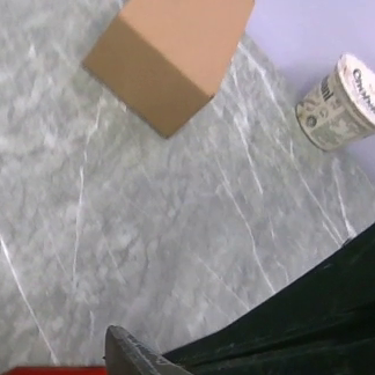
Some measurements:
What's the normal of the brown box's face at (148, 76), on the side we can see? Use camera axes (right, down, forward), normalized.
(-0.24, 0.63, -0.74)
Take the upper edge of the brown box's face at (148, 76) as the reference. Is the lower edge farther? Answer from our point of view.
yes
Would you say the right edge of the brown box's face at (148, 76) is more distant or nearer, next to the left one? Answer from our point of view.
nearer
